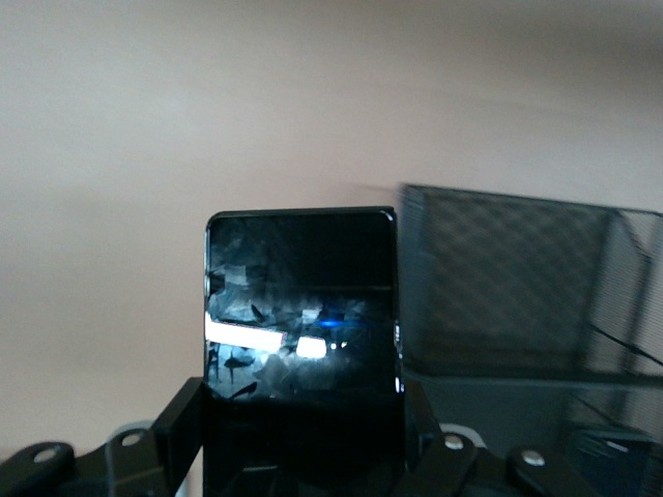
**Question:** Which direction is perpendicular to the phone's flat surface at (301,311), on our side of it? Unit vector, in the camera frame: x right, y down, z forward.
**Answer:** [-0.11, 0.02, -0.99]

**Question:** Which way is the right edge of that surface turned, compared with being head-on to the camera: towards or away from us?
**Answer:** towards

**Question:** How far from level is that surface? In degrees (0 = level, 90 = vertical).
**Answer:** 13 degrees

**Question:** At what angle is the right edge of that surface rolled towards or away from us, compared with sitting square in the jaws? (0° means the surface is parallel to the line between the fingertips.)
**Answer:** towards by 6 degrees

